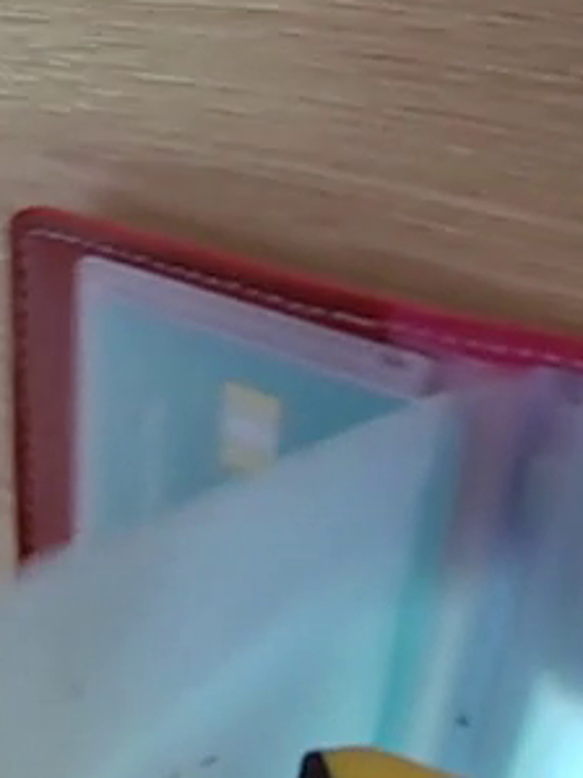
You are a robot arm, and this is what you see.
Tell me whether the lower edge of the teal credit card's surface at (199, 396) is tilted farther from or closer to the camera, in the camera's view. Farther
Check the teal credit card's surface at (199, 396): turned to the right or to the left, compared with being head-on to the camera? Left
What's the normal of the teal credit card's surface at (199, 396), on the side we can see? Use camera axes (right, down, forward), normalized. [-0.57, 0.23, -0.79]
